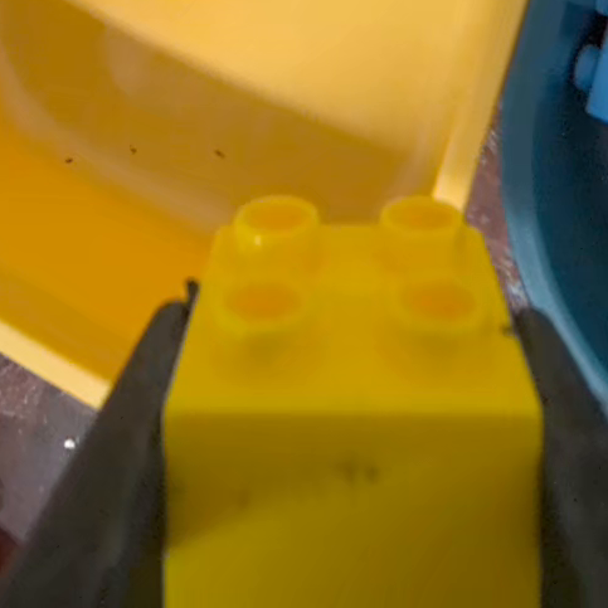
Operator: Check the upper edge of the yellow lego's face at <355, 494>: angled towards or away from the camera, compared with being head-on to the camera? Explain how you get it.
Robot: Normal (right, down, forward): [-0.04, 0.58, -0.81]
Result: Towards the camera
